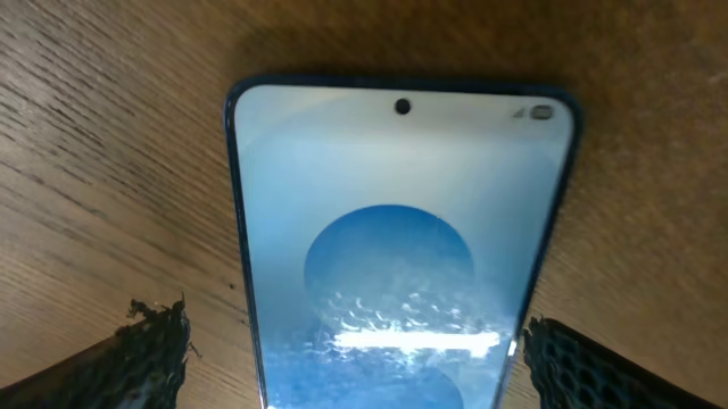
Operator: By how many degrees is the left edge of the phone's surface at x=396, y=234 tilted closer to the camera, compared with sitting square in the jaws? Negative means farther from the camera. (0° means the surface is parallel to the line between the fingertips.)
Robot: 0
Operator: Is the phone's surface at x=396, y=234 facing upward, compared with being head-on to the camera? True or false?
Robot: False.
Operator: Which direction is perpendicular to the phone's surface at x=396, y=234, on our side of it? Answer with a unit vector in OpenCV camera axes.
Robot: [0.00, 0.41, -0.91]
